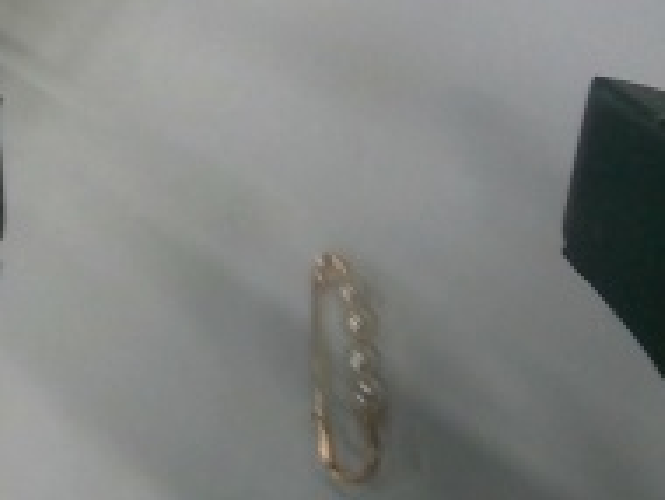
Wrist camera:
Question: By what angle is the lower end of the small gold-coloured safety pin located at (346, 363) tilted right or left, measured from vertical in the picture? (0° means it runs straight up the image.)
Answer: 2° right

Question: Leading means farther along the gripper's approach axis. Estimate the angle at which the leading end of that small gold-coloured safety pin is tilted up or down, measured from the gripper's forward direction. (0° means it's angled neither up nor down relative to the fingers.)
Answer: 40° up

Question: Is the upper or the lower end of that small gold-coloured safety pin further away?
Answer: The upper end

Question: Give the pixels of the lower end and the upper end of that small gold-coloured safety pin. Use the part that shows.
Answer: (350, 484) and (343, 253)

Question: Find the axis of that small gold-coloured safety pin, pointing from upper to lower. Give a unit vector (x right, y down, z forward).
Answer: (0.01, 0.94, -0.33)

